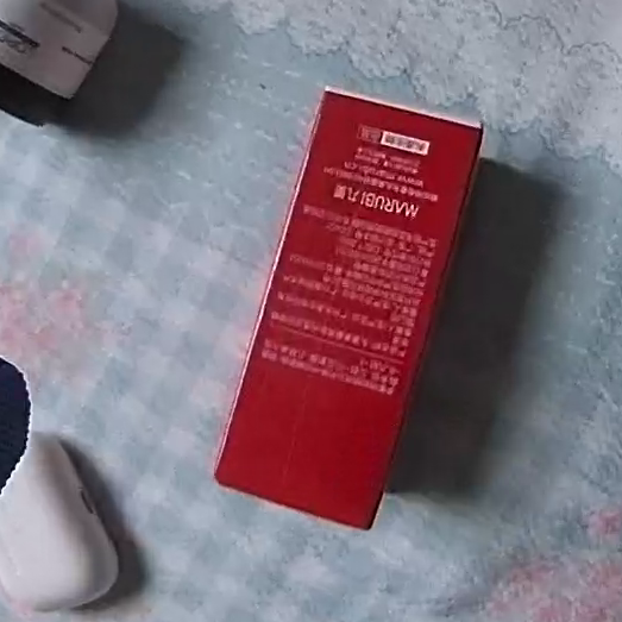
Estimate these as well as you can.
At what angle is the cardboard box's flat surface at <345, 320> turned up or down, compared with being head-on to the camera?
2° down

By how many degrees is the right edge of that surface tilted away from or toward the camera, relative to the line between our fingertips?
8° toward the camera

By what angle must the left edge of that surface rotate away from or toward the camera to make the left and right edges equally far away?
turn it 7° toward the camera

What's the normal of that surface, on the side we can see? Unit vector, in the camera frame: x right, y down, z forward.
[-0.17, 0.02, -0.99]

